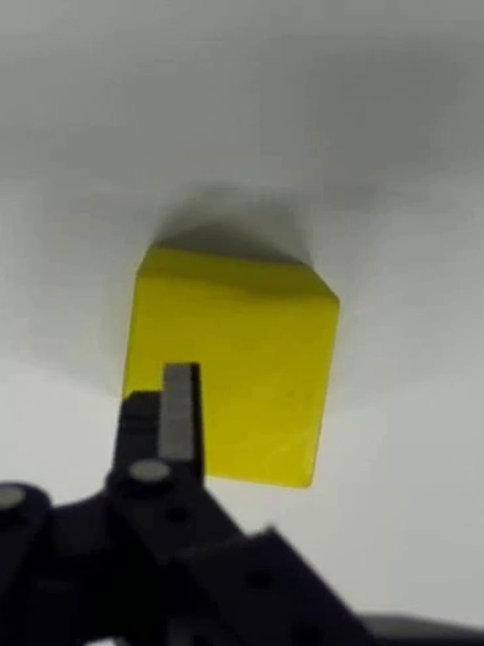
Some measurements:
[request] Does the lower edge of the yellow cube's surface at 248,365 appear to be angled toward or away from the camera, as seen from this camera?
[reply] away
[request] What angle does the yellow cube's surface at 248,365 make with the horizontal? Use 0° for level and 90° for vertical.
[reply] 2 degrees
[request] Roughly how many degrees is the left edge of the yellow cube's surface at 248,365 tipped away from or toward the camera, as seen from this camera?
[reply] toward by 5 degrees
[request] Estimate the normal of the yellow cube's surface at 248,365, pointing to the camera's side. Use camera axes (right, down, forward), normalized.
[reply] (0.08, 0.20, -0.98)
